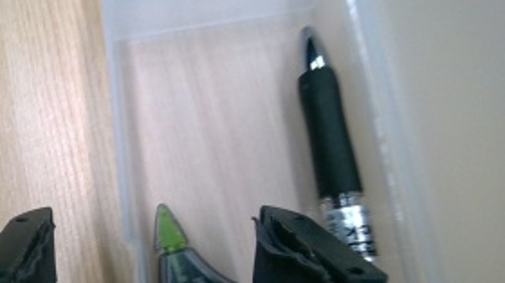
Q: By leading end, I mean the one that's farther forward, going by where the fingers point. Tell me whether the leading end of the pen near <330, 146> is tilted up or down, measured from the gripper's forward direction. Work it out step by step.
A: Ends: upper <305, 27>; lower <354, 262>
Axis, lower to upper (right, down, forward): (-0.17, -0.94, 0.30)
Fingers: (-0.31, -0.15, 0.94)
Result: Up
